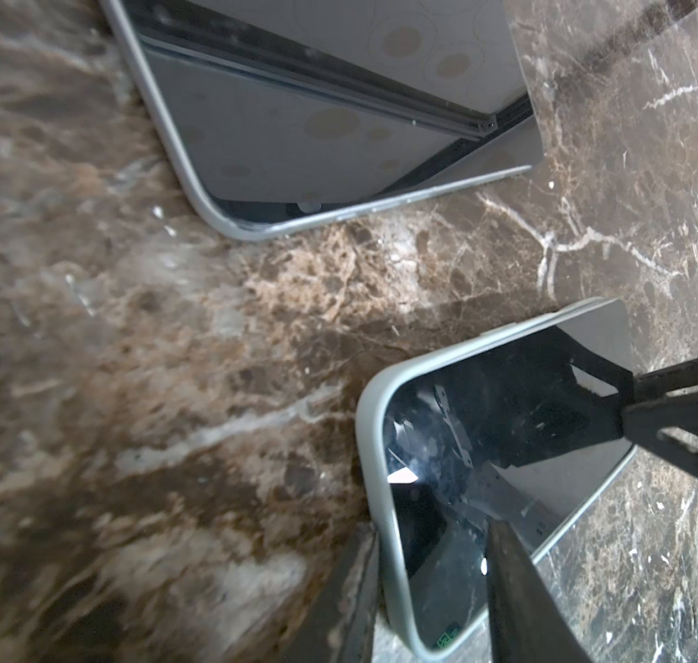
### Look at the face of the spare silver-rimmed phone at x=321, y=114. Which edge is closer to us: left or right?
Left.

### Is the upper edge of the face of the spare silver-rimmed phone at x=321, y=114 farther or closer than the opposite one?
Farther.

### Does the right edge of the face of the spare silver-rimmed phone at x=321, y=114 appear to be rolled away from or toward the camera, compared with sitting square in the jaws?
Away.

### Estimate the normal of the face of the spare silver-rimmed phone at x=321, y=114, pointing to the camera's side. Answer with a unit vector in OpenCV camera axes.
x=0.45, y=-0.16, z=-0.88

